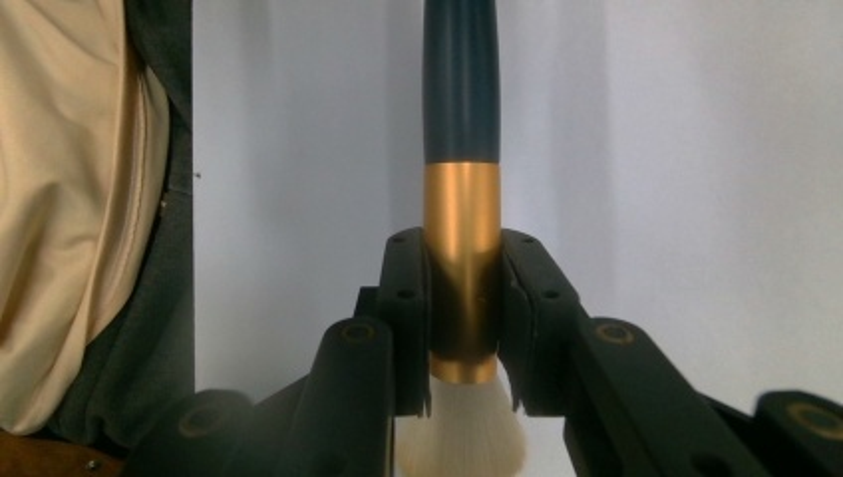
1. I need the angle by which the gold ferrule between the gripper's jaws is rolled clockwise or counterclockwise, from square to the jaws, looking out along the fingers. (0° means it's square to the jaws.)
Counterclockwise by 4°
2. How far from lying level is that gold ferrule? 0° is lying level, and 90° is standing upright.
8°
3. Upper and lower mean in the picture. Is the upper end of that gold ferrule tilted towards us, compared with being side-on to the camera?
Yes
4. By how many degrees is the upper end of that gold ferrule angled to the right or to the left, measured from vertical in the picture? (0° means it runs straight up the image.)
To the left by 3°
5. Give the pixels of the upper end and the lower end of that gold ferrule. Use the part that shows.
(458, 162) and (469, 382)
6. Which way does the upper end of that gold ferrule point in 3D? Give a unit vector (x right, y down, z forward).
(-0.07, -0.98, -0.17)
